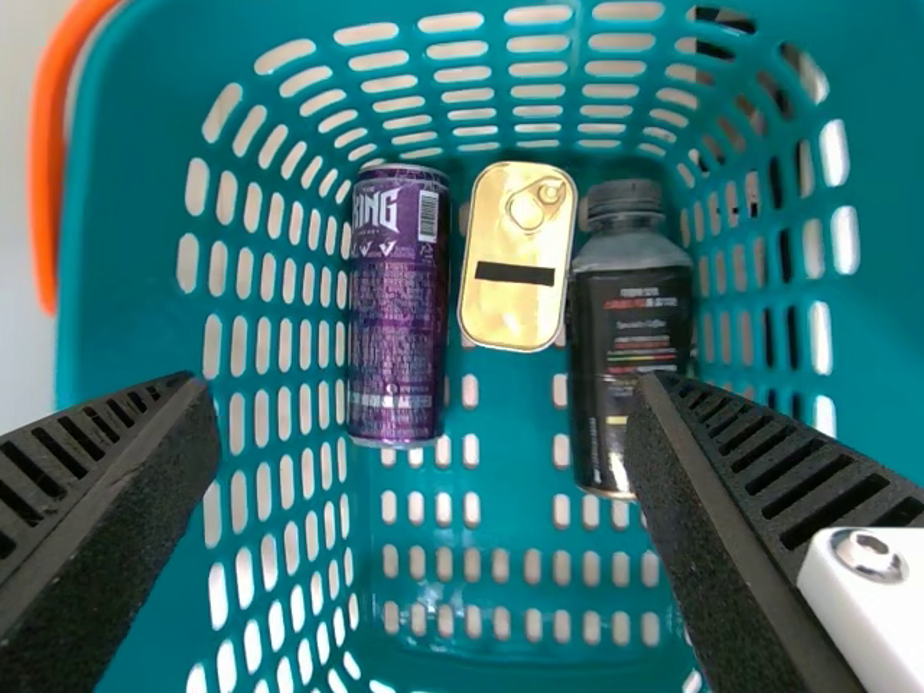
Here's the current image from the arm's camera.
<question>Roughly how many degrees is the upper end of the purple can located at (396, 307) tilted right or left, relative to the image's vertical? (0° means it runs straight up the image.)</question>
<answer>1° right</answer>
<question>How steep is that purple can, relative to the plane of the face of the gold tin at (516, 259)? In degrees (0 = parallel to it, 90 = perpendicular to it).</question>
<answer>4°</answer>
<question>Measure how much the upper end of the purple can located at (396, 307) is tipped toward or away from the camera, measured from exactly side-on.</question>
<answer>2° toward the camera</answer>
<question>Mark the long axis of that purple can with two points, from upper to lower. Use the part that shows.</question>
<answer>(398, 164) and (394, 446)</answer>
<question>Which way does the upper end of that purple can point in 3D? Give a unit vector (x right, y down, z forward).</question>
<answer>[0.02, -1.00, -0.09]</answer>
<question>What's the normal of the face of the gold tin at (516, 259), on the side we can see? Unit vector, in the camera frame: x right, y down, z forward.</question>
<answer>[-0.07, 0.03, -1.00]</answer>
